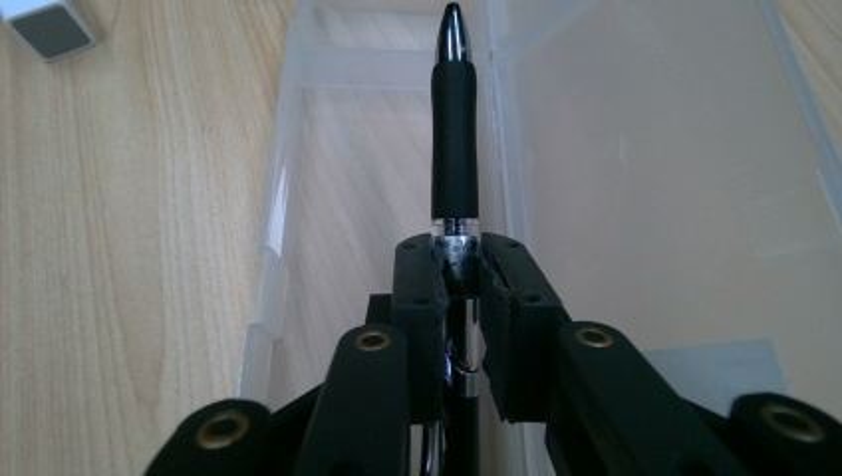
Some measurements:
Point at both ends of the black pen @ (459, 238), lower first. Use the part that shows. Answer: (465, 473) and (453, 4)
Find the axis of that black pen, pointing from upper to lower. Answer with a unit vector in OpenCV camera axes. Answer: x=0.01, y=0.98, z=-0.21
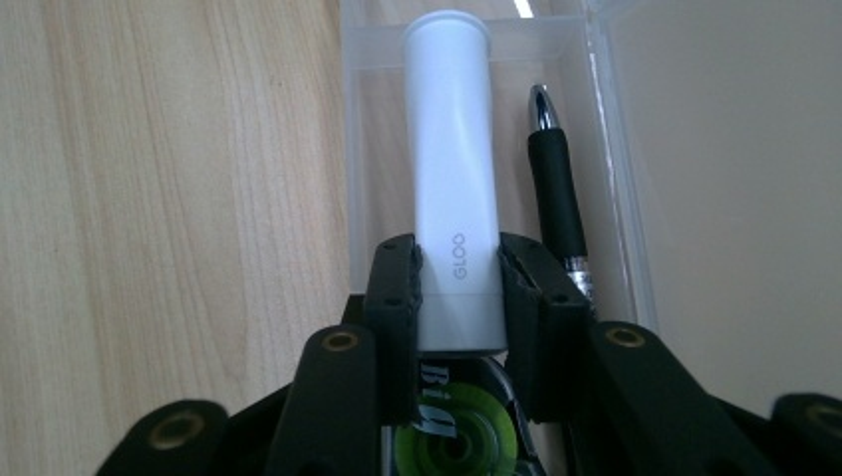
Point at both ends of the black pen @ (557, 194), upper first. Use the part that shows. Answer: (535, 86) and (578, 300)
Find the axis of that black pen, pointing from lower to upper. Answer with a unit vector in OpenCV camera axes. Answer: x=-0.12, y=-0.97, z=0.21
